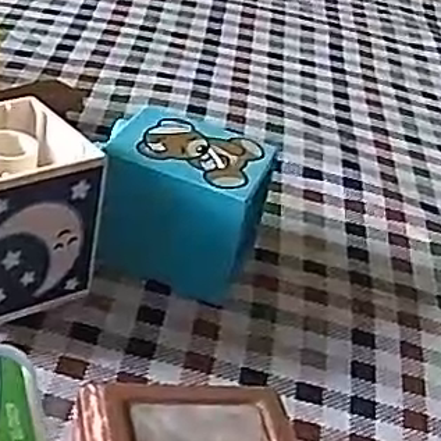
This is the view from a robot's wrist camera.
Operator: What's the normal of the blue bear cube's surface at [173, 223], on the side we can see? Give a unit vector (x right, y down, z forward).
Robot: (-0.29, 0.40, -0.87)
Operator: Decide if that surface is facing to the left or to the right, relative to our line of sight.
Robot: Left
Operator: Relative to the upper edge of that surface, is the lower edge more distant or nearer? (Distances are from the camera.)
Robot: More distant
